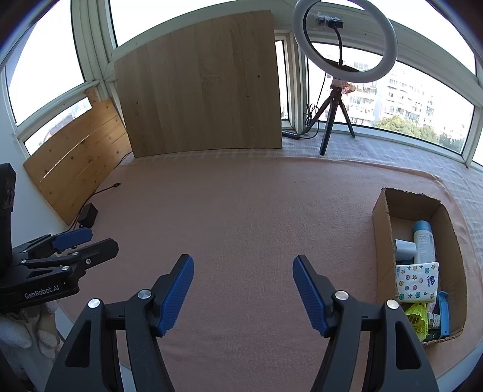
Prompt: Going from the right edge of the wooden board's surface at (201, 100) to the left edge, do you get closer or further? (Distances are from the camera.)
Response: Further

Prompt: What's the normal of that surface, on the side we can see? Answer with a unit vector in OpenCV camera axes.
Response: [-0.23, 0.55, -0.80]

